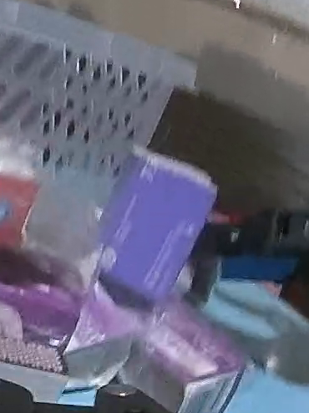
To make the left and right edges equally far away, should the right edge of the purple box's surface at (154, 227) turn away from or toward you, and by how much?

turn it toward me by 10 degrees

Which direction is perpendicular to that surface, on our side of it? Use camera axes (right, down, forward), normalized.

x=0.17, y=0.01, z=-0.98

